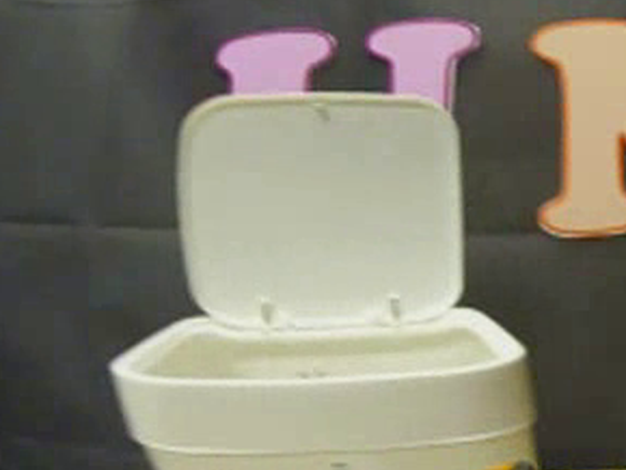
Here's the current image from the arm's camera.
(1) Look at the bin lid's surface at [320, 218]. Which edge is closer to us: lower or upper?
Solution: upper
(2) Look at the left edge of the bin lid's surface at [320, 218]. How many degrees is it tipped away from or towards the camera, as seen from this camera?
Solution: 3° away
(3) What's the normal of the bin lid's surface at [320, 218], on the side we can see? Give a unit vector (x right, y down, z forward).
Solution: x=-0.06, y=0.16, z=-0.98
